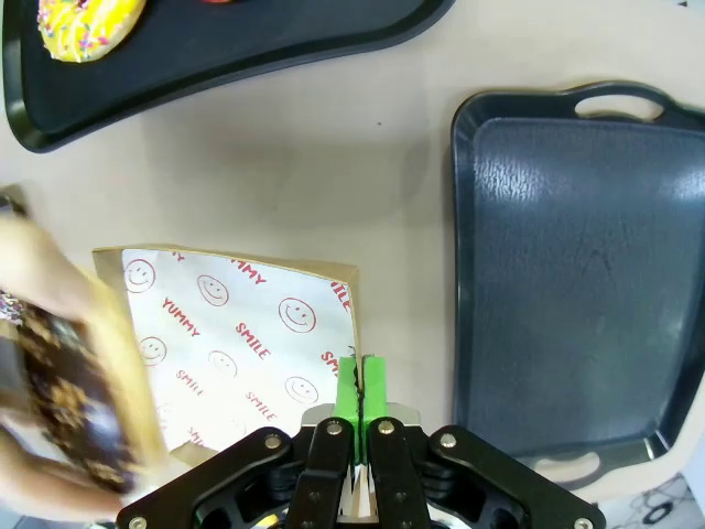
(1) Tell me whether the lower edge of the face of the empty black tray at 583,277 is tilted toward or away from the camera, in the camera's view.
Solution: away from the camera
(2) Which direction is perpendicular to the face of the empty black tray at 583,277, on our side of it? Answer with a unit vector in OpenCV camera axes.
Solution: (-0.12, 0.34, -0.93)
